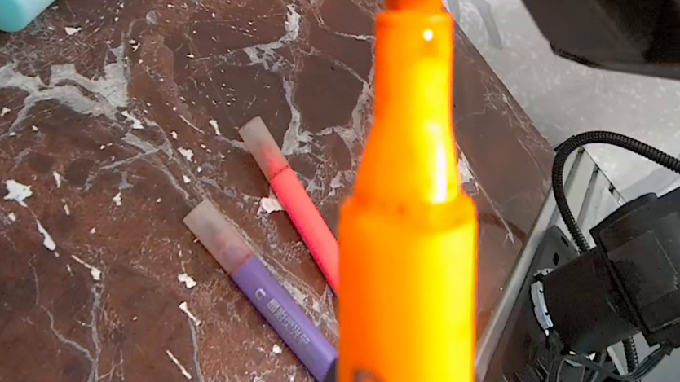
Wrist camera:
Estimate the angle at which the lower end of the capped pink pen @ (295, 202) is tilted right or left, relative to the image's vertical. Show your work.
Ends: lower (345, 284); upper (247, 121)
Result: 31° right
